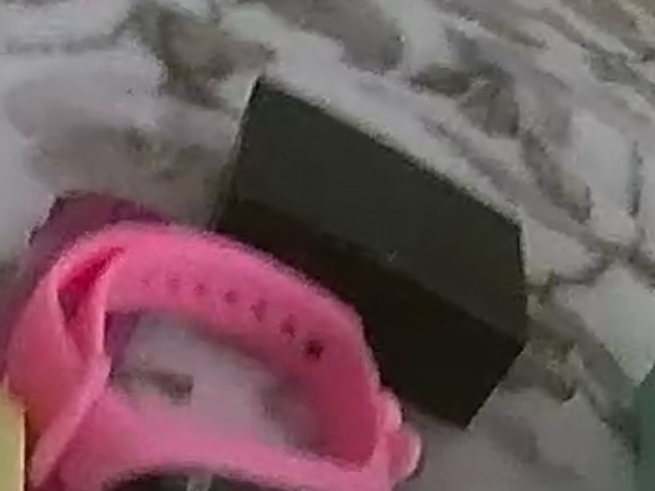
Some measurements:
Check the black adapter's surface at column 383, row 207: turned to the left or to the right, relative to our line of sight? right
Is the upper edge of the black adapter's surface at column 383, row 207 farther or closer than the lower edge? farther
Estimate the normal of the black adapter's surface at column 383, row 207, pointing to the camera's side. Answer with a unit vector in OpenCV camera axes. [0.43, -0.69, -0.58]
